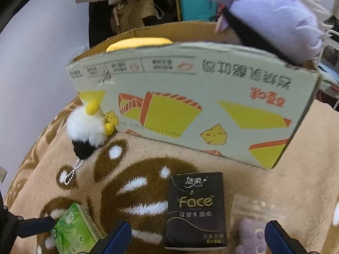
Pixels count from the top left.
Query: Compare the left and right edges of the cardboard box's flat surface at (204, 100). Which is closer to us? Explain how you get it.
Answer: Normal (right, down, forward): x=-0.41, y=0.68, z=-0.61
Result: right
